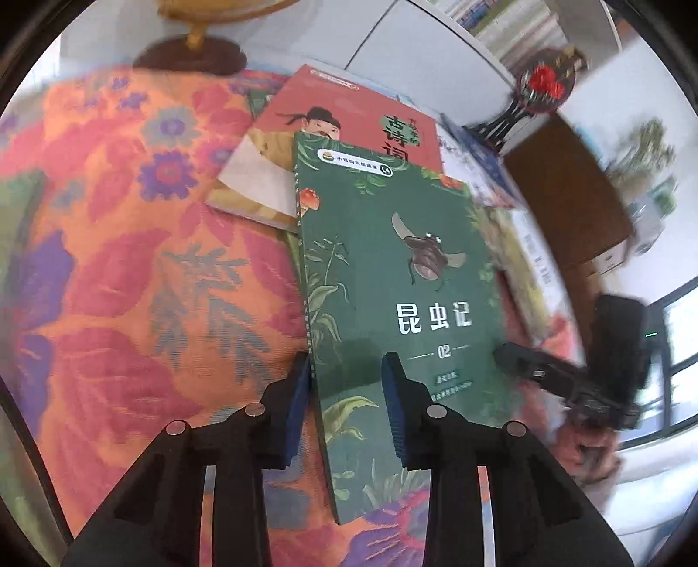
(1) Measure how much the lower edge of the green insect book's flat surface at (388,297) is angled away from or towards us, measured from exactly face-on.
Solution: 18° towards
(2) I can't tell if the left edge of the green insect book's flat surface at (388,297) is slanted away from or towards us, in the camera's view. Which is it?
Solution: towards
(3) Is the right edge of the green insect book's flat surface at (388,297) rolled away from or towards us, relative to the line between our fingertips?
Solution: away
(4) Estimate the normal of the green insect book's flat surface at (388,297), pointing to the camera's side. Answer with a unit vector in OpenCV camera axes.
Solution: (0.45, -0.29, -0.84)
